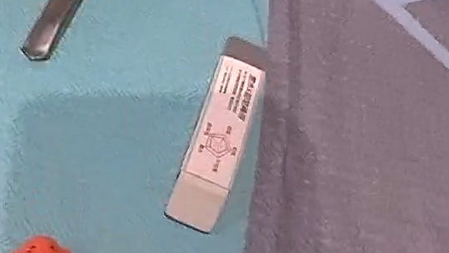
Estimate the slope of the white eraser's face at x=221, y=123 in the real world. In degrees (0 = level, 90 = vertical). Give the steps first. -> Normal (right, down, forward): (0.27, -0.47, -0.84)
Up: (0.30, -0.46, -0.84)
Result: 2°.
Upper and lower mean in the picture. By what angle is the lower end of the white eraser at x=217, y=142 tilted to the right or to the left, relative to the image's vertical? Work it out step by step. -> Ends: lower x=188, y=227; upper x=243, y=57
Result: 18° left.
